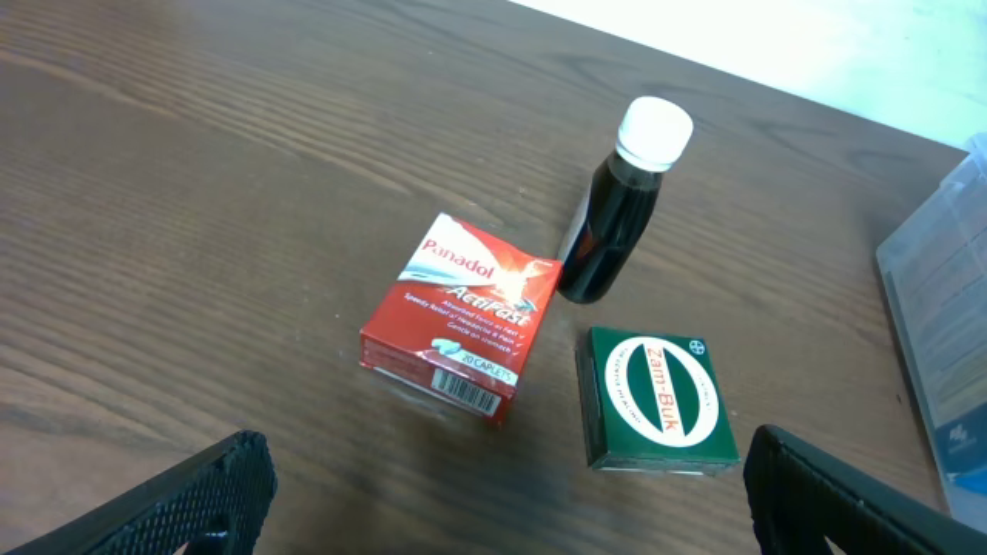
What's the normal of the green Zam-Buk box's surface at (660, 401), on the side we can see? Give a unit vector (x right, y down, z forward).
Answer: x=0.19, y=-0.61, z=-0.77
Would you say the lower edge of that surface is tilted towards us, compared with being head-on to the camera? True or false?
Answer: True.
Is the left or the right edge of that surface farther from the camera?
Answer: The right edge.
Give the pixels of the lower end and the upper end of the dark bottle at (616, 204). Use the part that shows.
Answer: (571, 300) and (665, 100)
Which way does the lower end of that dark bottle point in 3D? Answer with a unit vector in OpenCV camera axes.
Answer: x=-0.24, y=0.73, z=0.64
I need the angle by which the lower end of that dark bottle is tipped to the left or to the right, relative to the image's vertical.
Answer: To the left by 25 deg.
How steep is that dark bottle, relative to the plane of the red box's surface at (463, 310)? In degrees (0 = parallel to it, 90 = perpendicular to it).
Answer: 80 deg.
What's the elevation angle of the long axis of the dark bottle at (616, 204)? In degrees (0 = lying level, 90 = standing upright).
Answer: 81 deg.
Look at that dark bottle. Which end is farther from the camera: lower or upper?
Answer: The lower end.
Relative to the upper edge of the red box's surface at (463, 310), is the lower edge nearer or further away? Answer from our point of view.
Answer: Nearer.
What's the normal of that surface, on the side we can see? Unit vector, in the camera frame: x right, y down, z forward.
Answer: x=0.20, y=-0.62, z=-0.76
